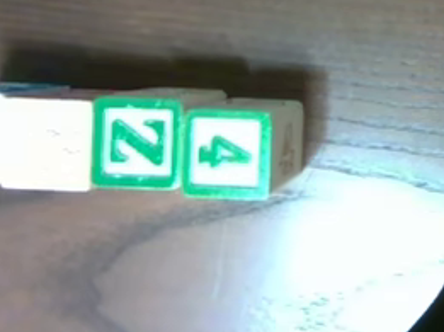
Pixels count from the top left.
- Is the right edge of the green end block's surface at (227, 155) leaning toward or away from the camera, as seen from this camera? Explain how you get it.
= Normal (right, down, forward): [-0.45, 0.19, -0.87]
Result: toward the camera
